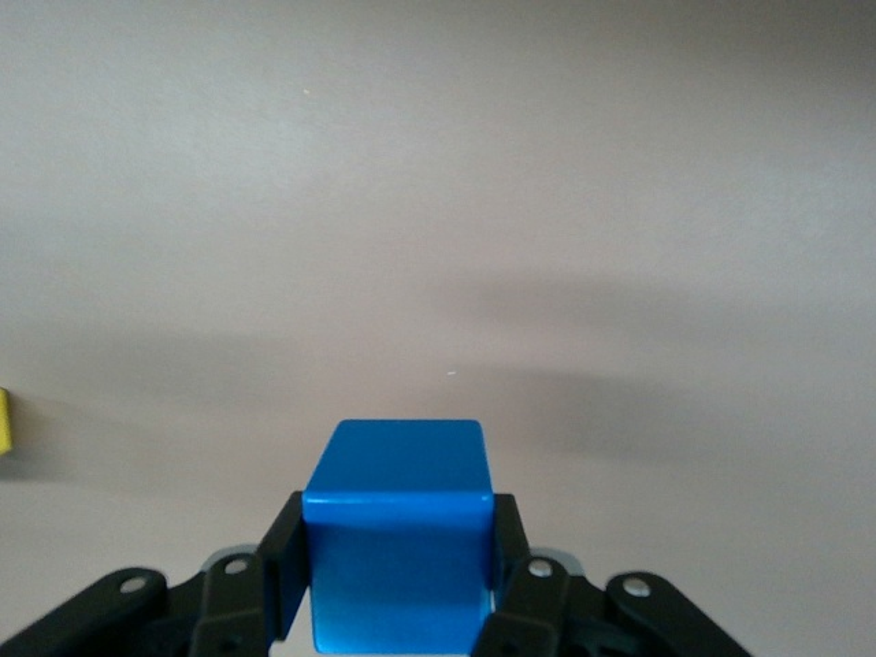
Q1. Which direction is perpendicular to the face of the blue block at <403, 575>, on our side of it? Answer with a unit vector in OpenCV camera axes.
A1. x=0.01, y=0.18, z=-0.98

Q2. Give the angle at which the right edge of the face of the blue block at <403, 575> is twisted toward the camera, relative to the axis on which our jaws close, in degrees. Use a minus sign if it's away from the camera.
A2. 0

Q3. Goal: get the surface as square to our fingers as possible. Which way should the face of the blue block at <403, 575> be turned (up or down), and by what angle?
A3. Turn it up by 4 degrees.

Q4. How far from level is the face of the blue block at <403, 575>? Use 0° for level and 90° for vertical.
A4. 3 degrees.

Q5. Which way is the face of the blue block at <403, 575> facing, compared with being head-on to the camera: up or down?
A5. Down.

